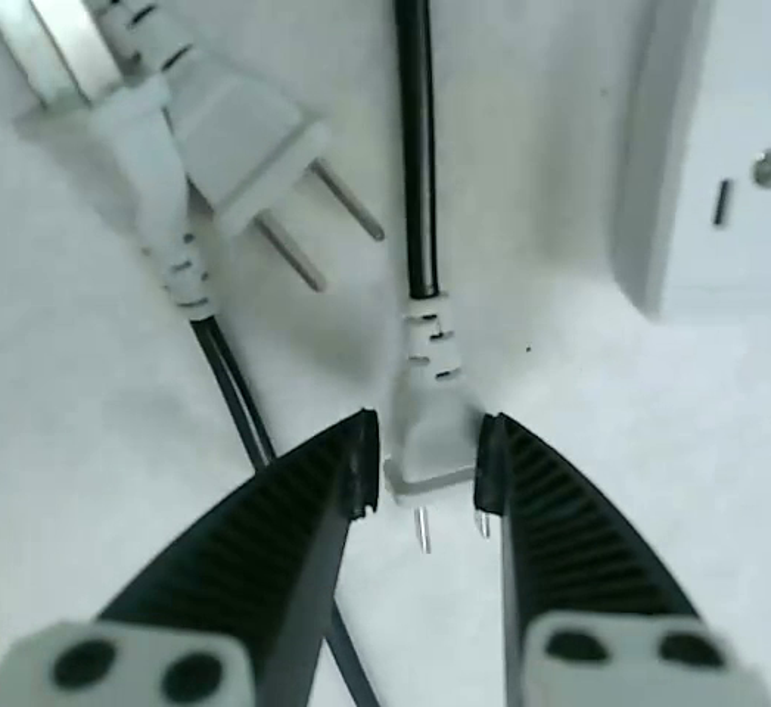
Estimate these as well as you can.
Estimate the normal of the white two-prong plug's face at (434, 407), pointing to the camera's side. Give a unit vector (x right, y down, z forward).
[0.02, 0.30, -0.95]

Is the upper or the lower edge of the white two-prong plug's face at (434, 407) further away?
The lower edge.

